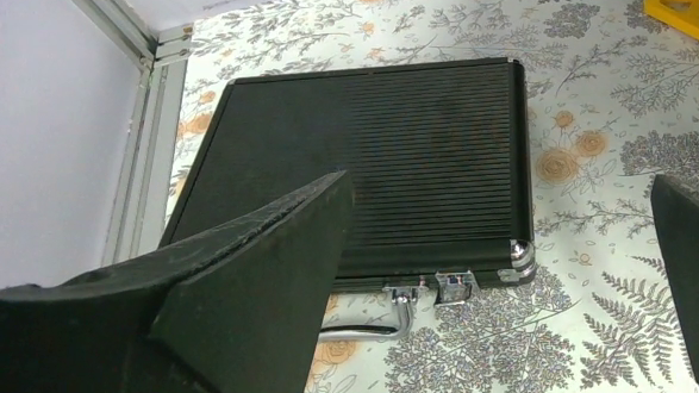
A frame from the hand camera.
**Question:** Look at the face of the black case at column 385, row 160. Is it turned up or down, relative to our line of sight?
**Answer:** Up

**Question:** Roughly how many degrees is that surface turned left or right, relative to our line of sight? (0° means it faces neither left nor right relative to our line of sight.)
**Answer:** 20° left

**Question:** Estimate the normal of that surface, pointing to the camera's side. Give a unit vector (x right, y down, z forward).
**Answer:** [-0.34, -0.49, -0.81]

